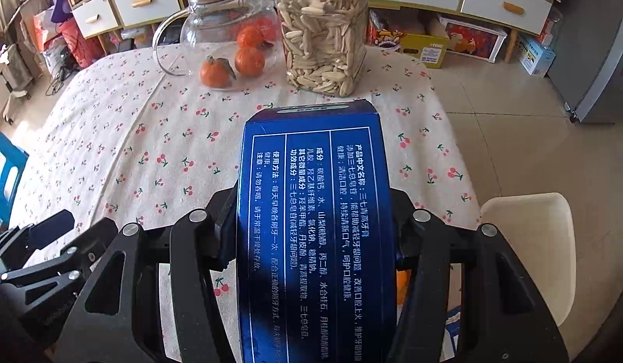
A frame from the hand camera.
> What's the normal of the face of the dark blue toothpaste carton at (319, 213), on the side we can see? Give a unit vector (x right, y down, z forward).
(-0.07, -0.21, -0.98)
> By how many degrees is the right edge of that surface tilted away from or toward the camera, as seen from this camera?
2 degrees toward
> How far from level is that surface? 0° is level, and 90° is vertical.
12 degrees
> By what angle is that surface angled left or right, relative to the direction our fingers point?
5 degrees left
